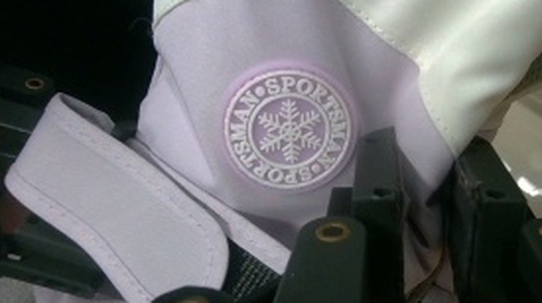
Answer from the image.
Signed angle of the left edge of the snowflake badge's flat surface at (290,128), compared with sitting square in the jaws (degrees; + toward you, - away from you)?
5

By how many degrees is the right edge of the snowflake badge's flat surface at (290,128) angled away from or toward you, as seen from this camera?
Toward me by 6°

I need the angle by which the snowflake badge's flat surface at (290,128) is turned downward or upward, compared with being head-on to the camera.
Downward by 15°

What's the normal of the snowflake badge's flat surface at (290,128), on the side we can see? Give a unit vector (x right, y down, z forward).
[-0.14, 0.31, -0.94]

